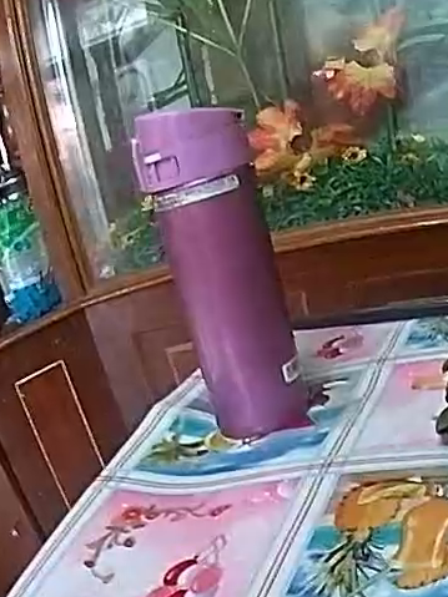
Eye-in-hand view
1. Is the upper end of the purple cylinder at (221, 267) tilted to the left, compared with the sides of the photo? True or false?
True.
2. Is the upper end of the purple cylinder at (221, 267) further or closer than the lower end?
Closer.
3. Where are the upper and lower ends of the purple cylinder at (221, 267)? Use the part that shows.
(177, 102) and (273, 435)
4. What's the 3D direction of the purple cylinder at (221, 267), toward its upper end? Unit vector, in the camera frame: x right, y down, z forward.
(-0.31, -0.93, -0.22)
